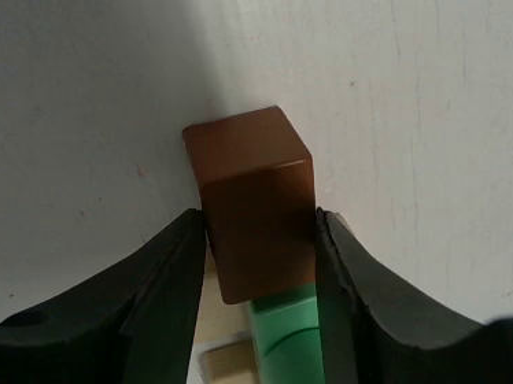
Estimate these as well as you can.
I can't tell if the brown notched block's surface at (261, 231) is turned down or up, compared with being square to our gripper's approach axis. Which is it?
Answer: up
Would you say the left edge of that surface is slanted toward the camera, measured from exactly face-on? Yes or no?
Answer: yes
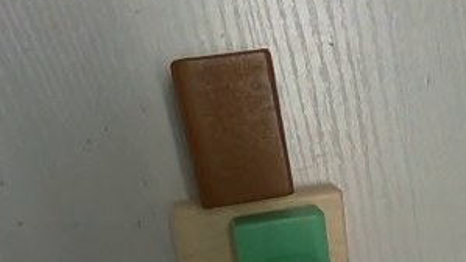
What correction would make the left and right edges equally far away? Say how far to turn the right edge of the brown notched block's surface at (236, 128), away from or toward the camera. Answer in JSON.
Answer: {"turn": "none", "degrees": 0}
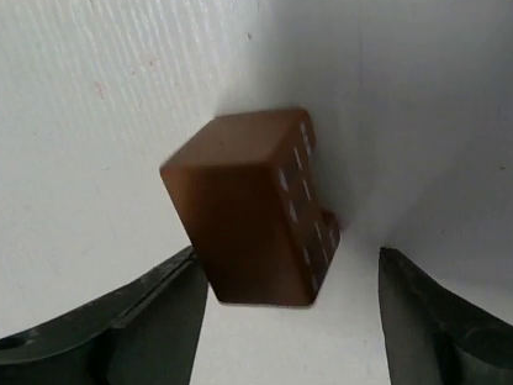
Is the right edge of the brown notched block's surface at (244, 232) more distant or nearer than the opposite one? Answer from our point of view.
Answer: nearer
